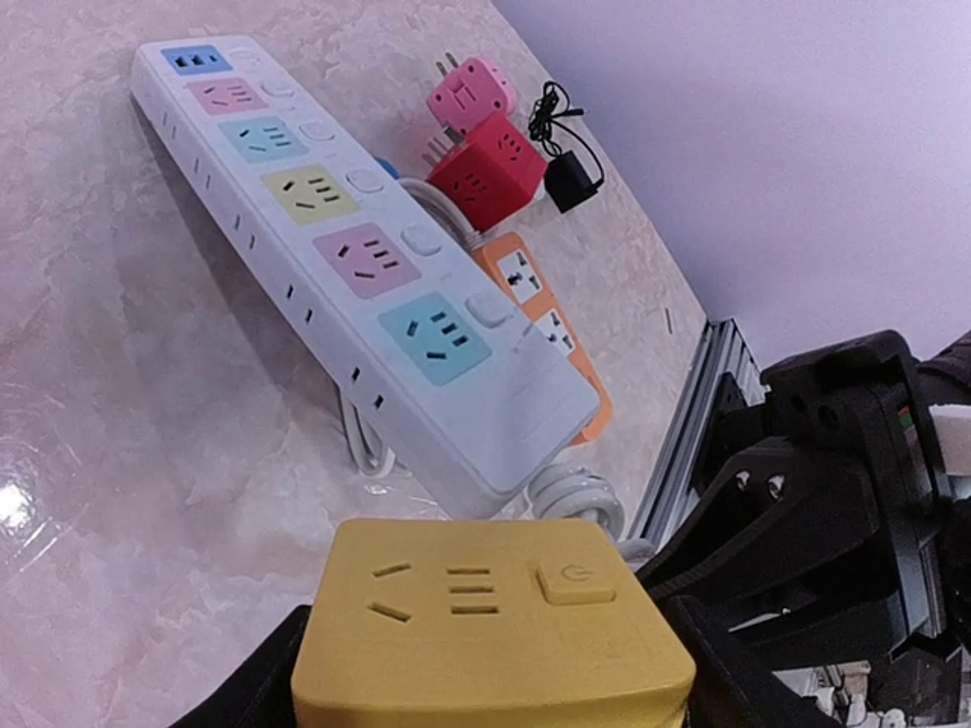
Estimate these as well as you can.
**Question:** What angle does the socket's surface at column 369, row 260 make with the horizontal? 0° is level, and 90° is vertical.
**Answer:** 23°

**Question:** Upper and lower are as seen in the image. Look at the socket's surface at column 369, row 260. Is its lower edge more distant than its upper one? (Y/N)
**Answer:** N

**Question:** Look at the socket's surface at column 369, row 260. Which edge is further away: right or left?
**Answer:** right

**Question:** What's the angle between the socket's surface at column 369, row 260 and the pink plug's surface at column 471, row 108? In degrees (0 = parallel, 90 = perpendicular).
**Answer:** 84°

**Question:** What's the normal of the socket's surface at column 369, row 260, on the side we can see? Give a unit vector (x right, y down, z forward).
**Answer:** x=0.38, y=-0.55, z=-0.74

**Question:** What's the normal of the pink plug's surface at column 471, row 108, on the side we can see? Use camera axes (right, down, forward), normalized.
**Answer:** x=-0.48, y=0.47, z=-0.74

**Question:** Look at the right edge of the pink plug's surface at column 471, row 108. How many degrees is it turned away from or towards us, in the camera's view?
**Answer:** 30° towards

